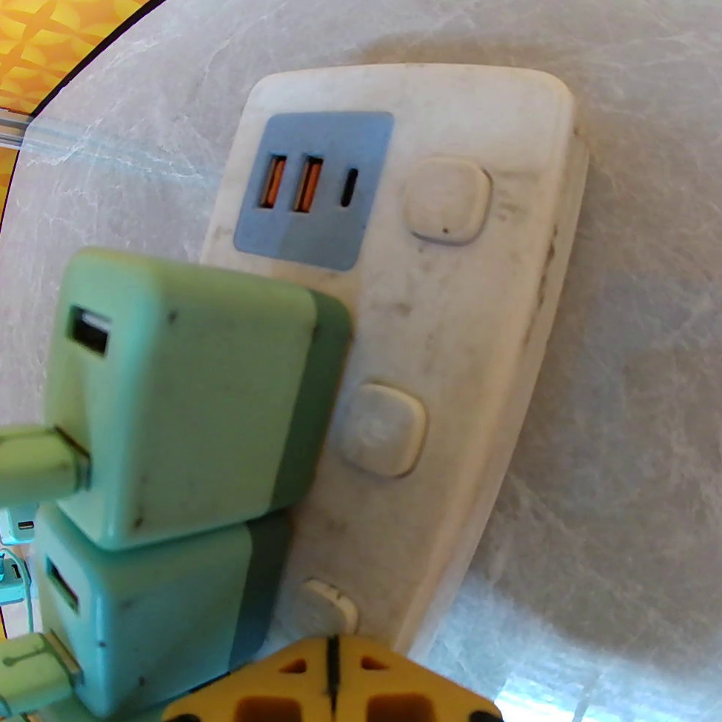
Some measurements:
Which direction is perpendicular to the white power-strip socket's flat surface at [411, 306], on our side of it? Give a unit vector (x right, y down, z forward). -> x=-0.51, y=-0.05, z=-0.86
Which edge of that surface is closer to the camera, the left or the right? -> The right edge
